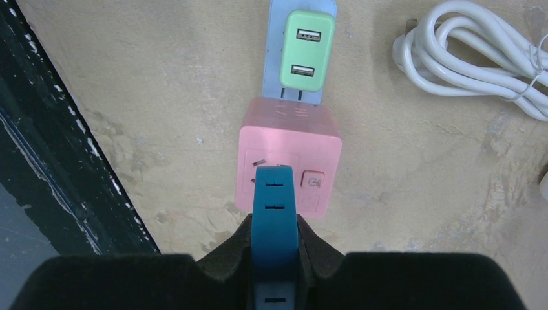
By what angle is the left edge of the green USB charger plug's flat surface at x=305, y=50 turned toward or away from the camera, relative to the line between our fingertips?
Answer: Away from the camera by 7 deg
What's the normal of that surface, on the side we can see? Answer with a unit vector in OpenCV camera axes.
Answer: [-0.13, 0.44, -0.89]
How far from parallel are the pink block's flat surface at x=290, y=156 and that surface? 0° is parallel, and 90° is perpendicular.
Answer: 5 deg
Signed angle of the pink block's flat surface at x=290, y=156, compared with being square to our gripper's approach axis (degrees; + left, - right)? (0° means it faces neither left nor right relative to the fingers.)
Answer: 2
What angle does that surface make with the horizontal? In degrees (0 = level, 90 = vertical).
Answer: 1 deg
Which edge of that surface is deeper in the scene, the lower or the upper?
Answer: The lower edge
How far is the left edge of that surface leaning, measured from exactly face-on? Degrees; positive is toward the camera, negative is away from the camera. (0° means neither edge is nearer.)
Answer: 0
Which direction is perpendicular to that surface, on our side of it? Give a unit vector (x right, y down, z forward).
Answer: [-0.04, 0.44, -0.90]
